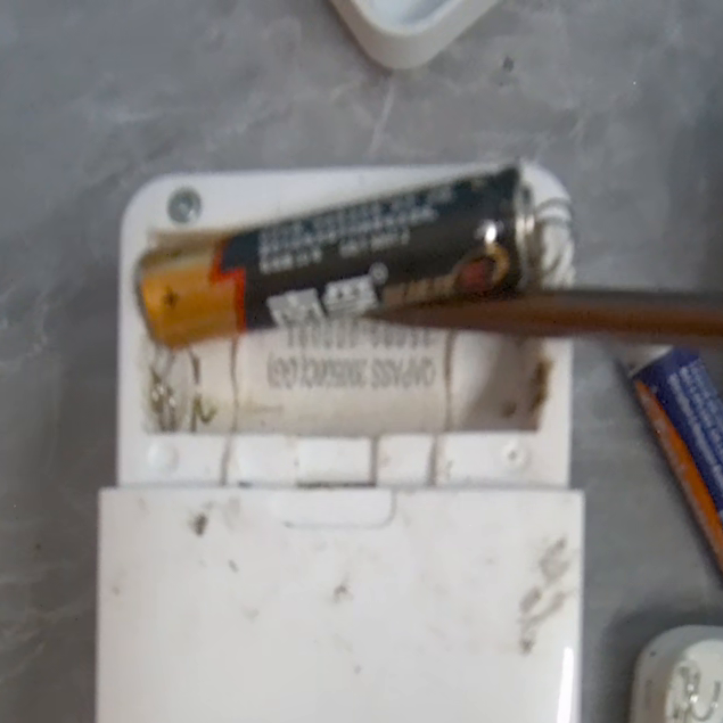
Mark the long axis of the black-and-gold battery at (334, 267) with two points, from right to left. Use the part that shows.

(535, 223) and (142, 308)

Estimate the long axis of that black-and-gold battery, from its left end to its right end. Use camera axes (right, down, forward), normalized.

x=0.98, y=-0.16, z=-0.10

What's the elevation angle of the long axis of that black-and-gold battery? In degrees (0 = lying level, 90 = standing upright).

9°

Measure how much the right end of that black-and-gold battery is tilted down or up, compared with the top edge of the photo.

up by 12°

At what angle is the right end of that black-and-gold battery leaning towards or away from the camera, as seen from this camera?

towards by 7°

